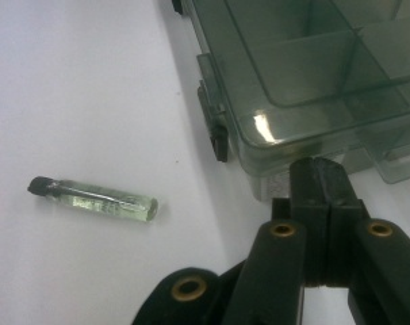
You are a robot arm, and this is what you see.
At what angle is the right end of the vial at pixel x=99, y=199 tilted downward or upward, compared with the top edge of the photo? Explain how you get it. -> Ends: right x=156, y=213; left x=30, y=183
Result: Downward by 13°.
